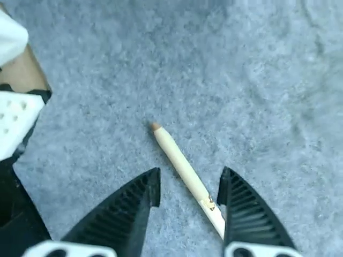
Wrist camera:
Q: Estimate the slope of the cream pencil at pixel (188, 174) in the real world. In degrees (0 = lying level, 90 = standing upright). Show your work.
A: Ends: upper (152, 120); lower (228, 235)
Axis, lower to upper (right, down, forward): (-0.55, -0.84, -0.06)
Up: (0.01, 0.11, -0.99)
Result: 2°
